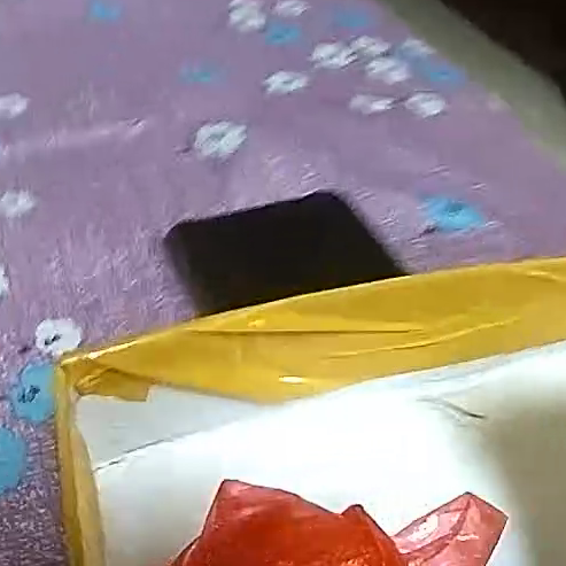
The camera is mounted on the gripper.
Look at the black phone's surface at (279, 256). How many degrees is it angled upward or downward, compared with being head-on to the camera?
Up by 48 degrees.

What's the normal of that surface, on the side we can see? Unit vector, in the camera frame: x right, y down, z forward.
[0.08, -0.71, -0.70]

